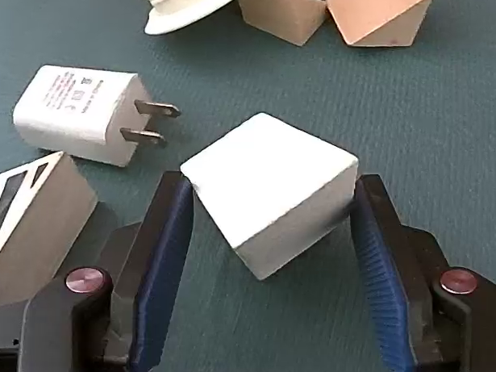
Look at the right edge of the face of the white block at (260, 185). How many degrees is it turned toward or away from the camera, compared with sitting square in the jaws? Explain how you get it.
Normal (right, down, forward): (-0.41, -0.43, -0.80)
Line between the fingertips: (1.00, 0.01, -0.03)
Result: toward the camera by 23 deg
